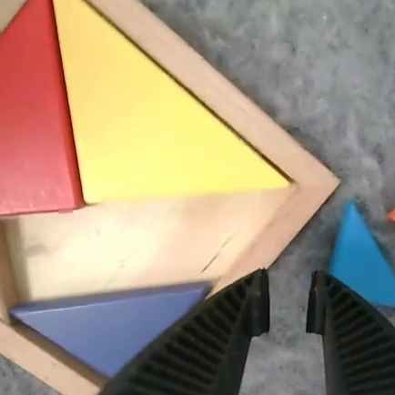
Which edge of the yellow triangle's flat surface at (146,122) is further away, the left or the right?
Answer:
left
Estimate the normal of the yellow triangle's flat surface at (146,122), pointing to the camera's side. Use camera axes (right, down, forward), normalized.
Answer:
(-0.14, 0.11, -0.98)
